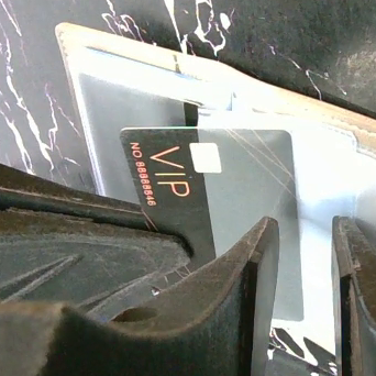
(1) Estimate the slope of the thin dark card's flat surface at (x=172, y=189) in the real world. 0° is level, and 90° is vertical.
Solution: 32°
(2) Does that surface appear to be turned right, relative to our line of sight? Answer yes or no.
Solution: no
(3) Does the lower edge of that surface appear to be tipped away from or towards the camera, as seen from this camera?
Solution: away
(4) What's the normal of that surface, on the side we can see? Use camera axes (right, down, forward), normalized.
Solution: (-0.29, 0.58, -0.76)
